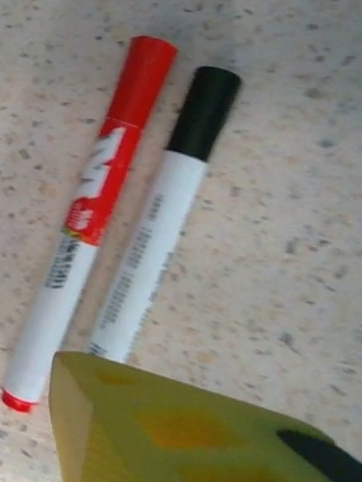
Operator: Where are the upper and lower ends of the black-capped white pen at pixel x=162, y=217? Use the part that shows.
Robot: x=222, y=68 and x=105, y=359
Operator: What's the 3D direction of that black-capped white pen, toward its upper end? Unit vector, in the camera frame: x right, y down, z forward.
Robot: x=0.36, y=-0.93, z=-0.03
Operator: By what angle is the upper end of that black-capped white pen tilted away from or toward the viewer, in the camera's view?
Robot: 0°.
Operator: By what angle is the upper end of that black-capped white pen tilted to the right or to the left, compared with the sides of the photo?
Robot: 22° to the right.
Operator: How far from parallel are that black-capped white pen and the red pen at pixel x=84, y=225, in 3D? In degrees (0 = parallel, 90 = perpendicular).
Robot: 1°.
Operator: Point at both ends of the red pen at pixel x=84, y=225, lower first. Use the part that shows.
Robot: x=13, y=409 and x=156, y=38
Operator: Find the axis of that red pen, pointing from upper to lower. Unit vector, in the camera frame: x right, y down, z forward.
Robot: x=-0.36, y=0.93, z=0.04
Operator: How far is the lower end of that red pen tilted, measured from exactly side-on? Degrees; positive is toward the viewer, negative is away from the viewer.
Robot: -5
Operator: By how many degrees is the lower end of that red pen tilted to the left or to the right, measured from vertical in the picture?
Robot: 21° to the left.
